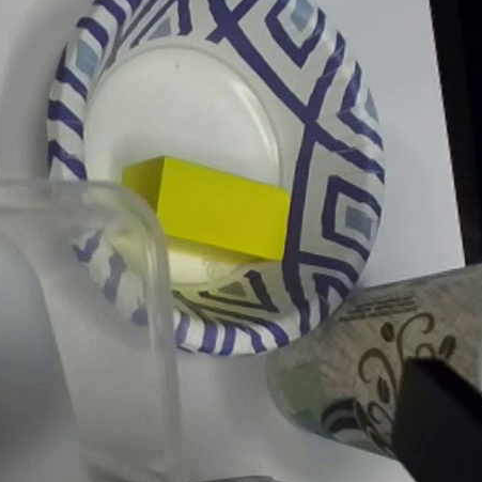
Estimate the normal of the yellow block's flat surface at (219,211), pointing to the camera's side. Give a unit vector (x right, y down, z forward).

[0.60, 0.01, -0.80]

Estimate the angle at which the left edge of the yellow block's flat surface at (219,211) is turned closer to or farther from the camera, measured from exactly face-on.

Closer by 35 degrees

